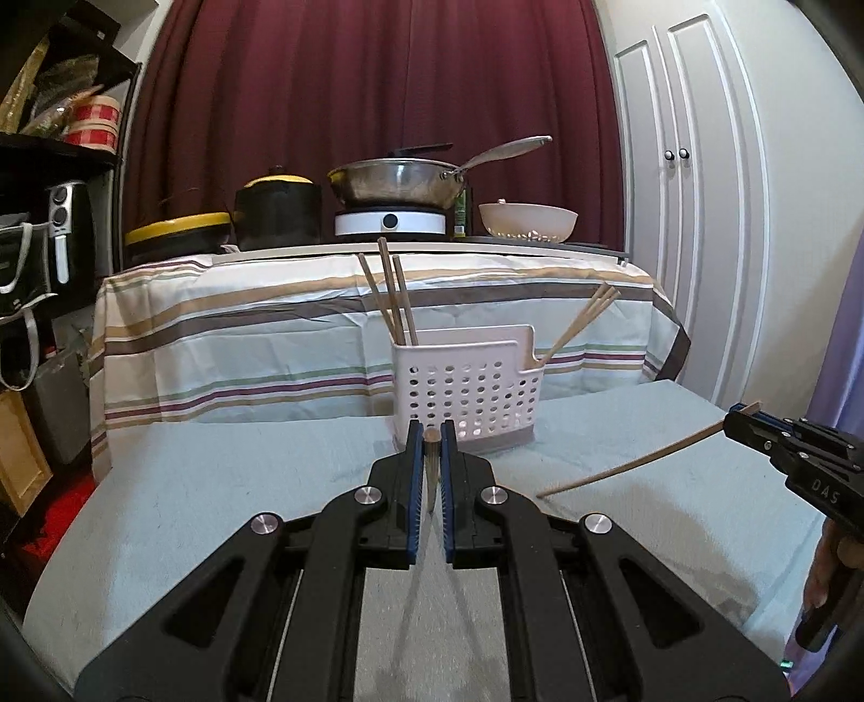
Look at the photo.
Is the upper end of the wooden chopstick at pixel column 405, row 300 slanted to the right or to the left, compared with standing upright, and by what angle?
11 deg to the left
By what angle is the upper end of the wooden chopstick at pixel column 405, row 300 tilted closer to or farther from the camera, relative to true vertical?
9 deg closer to the camera
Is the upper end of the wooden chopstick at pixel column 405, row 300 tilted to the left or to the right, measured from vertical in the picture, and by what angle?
13 deg to the left
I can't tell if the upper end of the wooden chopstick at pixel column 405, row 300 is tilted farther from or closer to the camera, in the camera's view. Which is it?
closer to the camera
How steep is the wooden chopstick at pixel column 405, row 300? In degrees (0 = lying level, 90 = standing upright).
76 deg
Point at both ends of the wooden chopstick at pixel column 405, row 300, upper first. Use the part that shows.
column 395, row 255 and column 415, row 345
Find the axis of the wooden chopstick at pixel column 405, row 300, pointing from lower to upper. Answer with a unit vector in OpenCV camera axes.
(-0.18, -0.86, -0.47)
